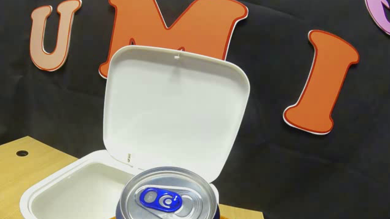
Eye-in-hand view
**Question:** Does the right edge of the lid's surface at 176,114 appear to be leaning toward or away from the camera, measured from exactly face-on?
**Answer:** toward the camera

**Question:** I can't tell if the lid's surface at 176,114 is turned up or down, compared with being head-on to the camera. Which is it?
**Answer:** down

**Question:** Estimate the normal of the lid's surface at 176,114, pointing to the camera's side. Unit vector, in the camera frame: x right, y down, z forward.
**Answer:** [-0.21, 0.20, -0.96]

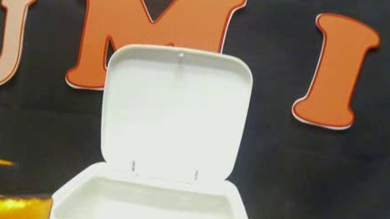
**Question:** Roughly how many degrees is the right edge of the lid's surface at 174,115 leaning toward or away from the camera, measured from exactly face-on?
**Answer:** toward the camera by 9°

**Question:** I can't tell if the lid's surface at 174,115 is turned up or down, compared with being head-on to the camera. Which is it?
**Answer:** down

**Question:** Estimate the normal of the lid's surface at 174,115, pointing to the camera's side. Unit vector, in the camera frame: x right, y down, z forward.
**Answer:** [-0.09, 0.15, -0.98]

